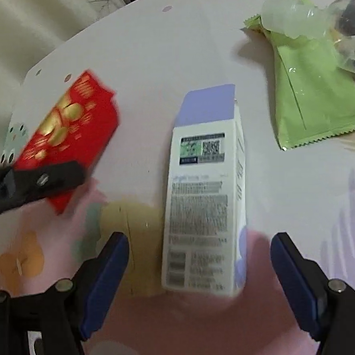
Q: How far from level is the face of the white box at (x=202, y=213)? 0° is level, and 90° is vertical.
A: 5 deg
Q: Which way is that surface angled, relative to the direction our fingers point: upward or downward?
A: Upward
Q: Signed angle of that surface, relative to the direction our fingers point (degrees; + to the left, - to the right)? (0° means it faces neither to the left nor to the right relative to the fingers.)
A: 18
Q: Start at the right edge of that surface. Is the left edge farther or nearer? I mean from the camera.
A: Farther
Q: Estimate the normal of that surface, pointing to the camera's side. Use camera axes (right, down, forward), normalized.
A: (-0.35, -0.25, -0.90)
